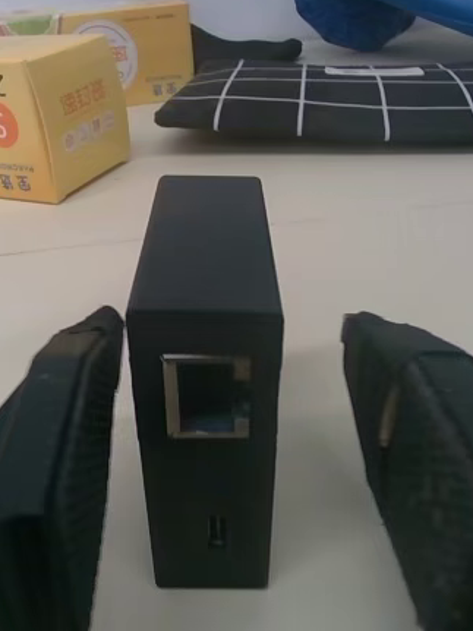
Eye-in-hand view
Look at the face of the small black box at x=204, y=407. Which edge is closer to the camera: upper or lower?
The upper edge
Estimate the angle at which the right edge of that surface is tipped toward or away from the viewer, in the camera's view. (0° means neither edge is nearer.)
Toward the viewer by 4°
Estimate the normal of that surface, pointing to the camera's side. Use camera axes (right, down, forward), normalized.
[0.00, 0.49, -0.87]
